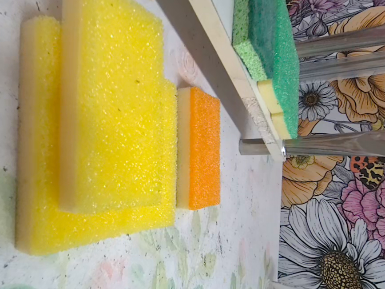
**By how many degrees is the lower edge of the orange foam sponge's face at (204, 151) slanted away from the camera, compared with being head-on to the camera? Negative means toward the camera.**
-2

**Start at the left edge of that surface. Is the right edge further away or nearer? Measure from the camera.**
further away

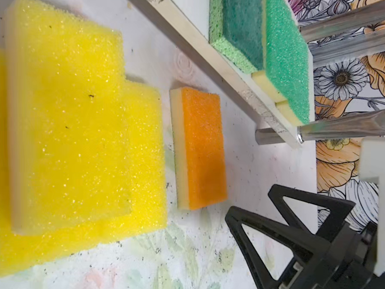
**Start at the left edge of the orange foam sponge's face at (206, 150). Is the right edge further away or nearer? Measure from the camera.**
further away

